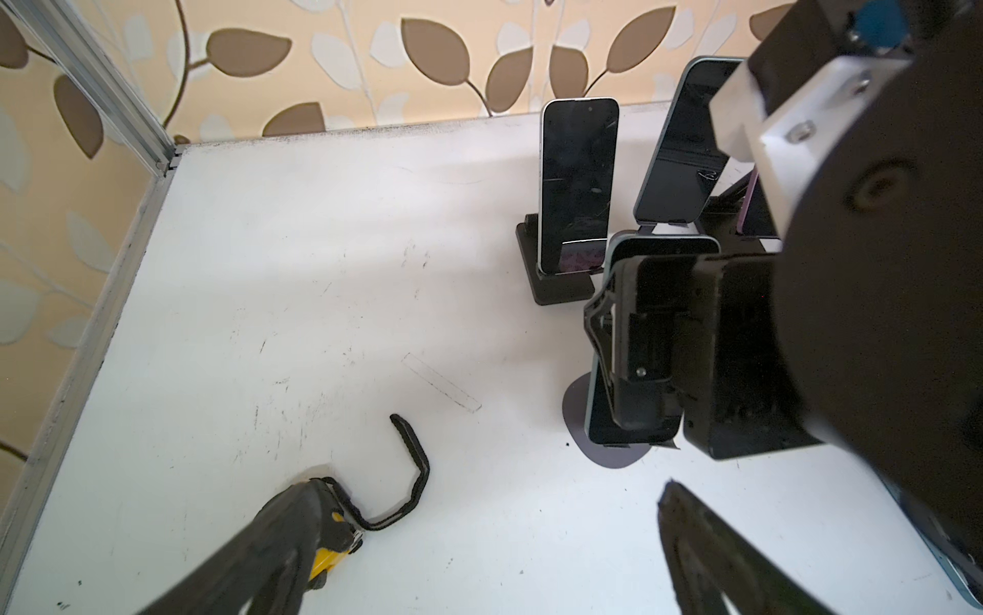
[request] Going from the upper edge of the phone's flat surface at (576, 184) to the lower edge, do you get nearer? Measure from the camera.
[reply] no
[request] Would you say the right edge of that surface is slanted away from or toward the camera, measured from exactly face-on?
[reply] away from the camera
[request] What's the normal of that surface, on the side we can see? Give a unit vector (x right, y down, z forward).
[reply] x=0.17, y=0.44, z=-0.88
